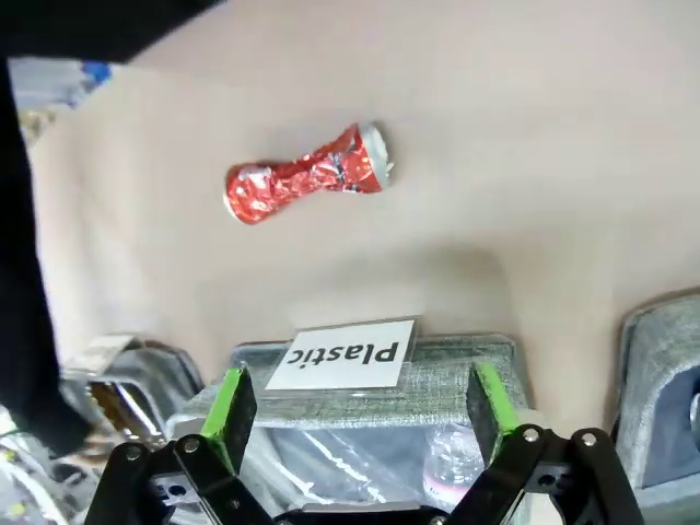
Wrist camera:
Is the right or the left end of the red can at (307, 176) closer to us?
Right.
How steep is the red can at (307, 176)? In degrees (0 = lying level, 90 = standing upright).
1 degree.
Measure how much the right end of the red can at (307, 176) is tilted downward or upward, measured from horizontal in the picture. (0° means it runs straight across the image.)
16 degrees up.
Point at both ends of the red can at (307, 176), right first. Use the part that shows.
(390, 154) and (224, 201)
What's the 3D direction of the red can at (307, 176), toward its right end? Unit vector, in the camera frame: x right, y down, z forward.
[0.90, -0.14, -0.42]
